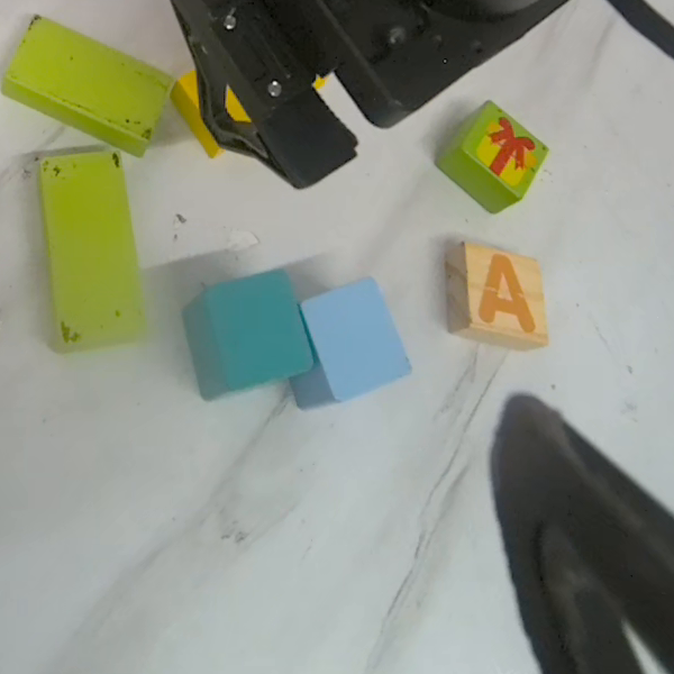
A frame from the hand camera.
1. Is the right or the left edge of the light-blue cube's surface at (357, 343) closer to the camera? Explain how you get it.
Normal (right, down, forward): x=0.40, y=-0.19, z=-0.90
Result: left
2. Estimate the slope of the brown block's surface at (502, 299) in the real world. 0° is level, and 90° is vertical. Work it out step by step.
Normal (right, down, forward): x=0.38, y=-0.16, z=-0.91
Up: x=0.40, y=-0.18, z=-0.90
Result: 1°
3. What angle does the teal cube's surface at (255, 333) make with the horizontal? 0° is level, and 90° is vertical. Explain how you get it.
Normal (right, down, forward): x=0.38, y=-0.18, z=-0.91
Up: x=0.40, y=-0.18, z=-0.90
Result: 1°
